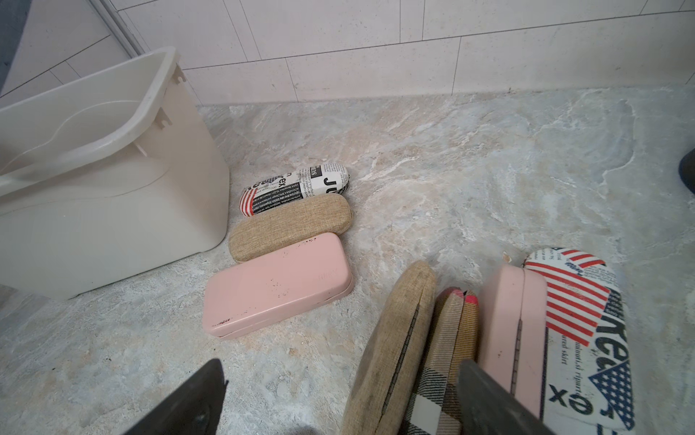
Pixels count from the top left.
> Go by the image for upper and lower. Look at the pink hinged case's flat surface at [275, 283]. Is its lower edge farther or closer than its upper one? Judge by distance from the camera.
Closer.
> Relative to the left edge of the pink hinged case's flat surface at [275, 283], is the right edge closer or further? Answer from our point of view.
Closer.
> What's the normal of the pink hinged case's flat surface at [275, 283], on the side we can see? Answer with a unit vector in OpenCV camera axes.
x=-0.17, y=-0.60, z=-0.78
